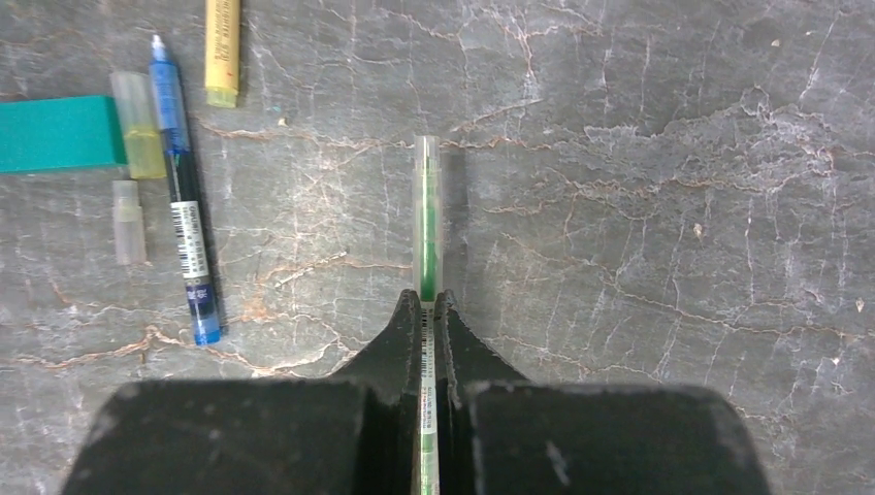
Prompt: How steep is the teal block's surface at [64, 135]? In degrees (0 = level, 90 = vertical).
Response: 1 deg

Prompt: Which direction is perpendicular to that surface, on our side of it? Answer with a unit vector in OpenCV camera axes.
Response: x=0.00, y=0.13, z=-0.99

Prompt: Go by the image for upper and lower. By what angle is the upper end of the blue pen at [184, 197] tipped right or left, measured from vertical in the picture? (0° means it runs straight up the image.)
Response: left by 9 deg

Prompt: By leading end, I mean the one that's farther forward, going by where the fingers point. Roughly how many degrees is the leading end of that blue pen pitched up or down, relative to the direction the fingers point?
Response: up by 45 deg

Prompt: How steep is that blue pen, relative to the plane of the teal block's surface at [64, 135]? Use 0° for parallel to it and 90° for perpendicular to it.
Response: 2 deg

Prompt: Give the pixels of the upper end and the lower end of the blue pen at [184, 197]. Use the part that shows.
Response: [159, 35] and [208, 344]

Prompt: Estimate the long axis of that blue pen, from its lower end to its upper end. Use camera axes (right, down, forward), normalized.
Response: x=-0.11, y=-0.99, z=-0.10

